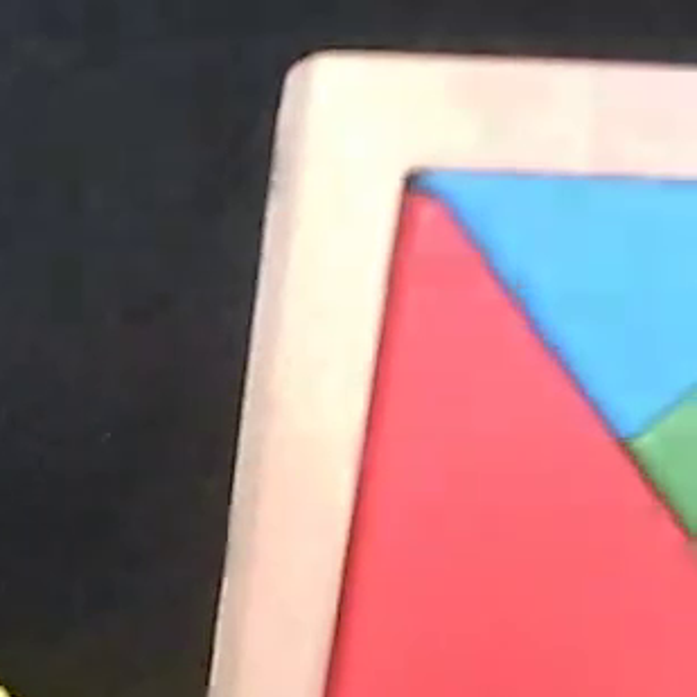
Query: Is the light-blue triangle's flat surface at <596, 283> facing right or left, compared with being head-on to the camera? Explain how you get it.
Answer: Normal (right, down, forward): (0.26, 0.19, -0.95)
Result: Right
